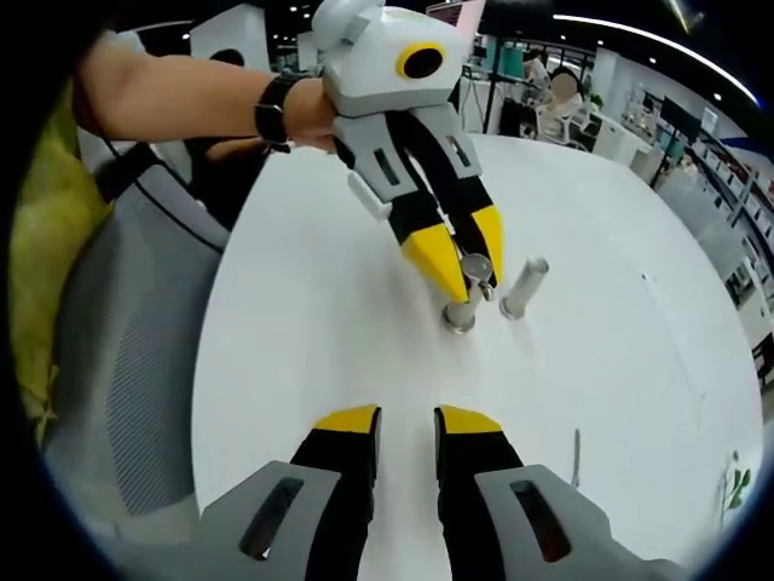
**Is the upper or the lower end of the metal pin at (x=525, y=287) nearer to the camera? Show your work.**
Ends: lower (x=507, y=317); upper (x=542, y=257)
Axis, upper to lower (right, down, forward): [0.04, 0.61, 0.79]
Result: The upper end

